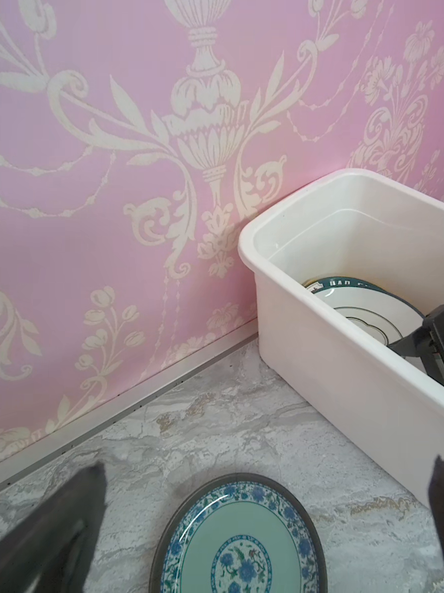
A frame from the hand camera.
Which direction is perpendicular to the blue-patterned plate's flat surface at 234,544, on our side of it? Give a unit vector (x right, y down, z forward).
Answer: [-0.04, -0.65, -0.76]
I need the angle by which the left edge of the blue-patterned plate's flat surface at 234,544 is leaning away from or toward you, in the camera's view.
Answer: Away by 1 degree.
